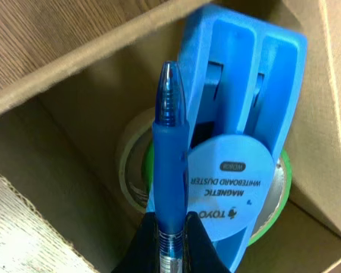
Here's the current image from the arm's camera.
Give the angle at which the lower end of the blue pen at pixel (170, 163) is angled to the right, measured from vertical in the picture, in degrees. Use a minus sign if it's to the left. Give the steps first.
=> Ends: lower (171, 272); upper (170, 61)
Result: 0
